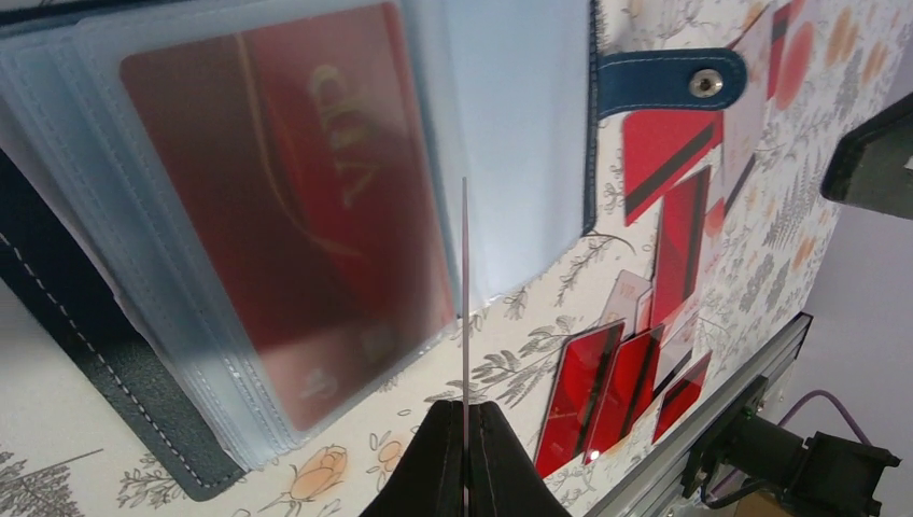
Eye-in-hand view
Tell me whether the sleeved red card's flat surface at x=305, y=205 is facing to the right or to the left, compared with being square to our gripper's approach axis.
to the right
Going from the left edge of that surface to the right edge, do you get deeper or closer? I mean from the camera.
deeper
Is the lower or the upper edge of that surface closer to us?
the upper edge
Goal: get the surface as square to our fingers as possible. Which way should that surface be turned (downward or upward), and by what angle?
turn it upward by 2 deg
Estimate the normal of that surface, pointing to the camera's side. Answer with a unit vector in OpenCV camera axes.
(0.69, 0.31, -0.66)
